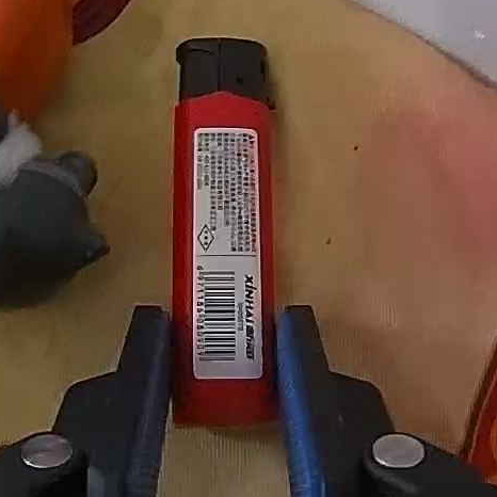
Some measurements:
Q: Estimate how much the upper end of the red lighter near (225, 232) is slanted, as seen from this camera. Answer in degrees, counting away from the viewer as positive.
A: 14
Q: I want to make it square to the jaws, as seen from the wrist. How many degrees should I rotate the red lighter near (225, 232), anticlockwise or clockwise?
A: turn it 1° clockwise
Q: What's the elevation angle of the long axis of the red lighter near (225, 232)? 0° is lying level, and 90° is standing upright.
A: 2°
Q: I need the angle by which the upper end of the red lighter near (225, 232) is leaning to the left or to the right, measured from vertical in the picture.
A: 0°
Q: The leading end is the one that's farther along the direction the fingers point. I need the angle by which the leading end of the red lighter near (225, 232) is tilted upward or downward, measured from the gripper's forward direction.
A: 56° up
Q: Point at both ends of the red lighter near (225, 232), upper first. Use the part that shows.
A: (223, 38) and (226, 425)
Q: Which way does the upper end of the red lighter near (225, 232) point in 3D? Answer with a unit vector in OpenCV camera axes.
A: [-0.02, -0.98, 0.20]
